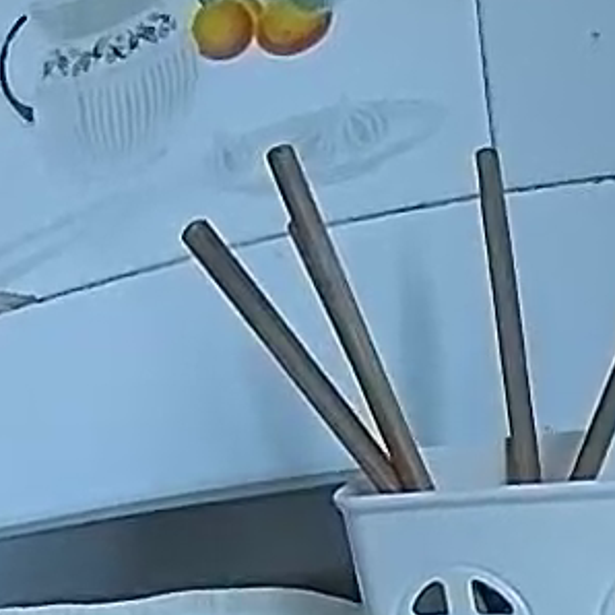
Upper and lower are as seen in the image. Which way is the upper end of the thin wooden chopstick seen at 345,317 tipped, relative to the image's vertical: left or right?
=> Left.
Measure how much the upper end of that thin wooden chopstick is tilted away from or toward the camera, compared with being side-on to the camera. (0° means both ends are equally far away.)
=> Away from the camera by 4 deg.
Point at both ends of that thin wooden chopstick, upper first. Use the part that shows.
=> 274,145 and 420,489
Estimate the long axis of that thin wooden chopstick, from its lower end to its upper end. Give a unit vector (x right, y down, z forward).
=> [-0.40, -0.91, 0.09]
